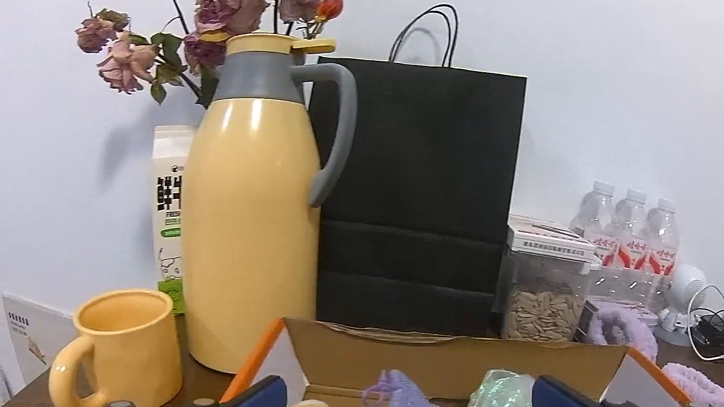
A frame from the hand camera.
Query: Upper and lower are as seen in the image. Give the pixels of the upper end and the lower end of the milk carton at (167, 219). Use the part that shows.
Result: (171, 124) and (173, 314)
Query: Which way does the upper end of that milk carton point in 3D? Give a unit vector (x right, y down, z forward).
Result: x=0.08, y=-0.99, z=-0.09
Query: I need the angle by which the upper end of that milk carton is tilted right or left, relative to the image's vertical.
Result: 1° left
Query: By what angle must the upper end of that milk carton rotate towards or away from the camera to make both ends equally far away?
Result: Turn it 8° away from the camera
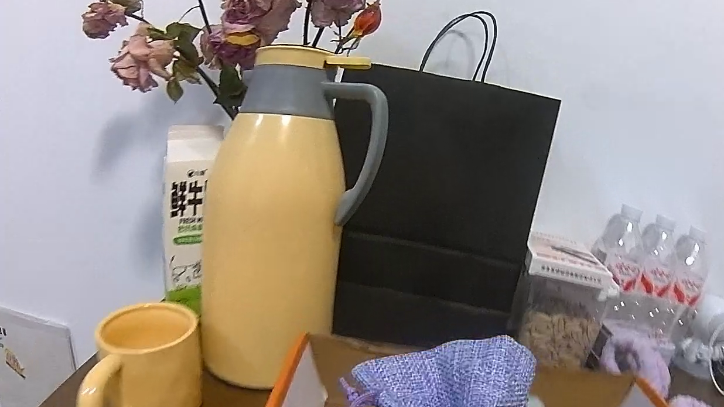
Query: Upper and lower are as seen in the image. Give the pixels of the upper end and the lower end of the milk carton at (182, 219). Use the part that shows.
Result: (192, 124) and (183, 315)
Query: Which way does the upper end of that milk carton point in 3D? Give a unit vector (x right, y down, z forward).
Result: x=0.13, y=-0.99, z=-0.10
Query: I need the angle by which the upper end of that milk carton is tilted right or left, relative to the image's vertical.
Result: 3° right
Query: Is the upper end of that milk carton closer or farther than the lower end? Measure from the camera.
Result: Closer
